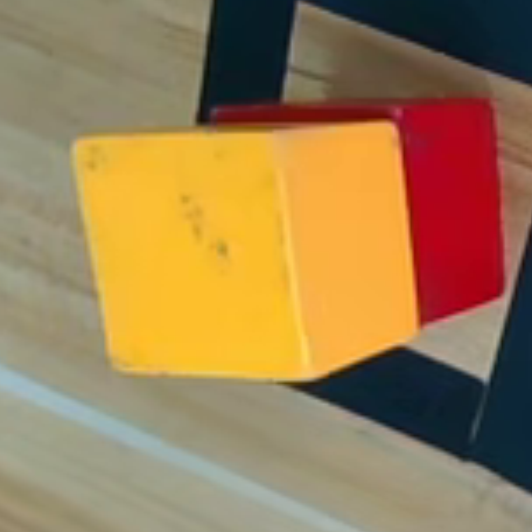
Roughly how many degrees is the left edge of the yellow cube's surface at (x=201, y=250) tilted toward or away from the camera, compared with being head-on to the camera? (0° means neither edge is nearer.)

38° away

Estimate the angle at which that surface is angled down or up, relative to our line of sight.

12° down

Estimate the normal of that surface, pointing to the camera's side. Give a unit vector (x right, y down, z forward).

(-0.57, 0.17, -0.80)

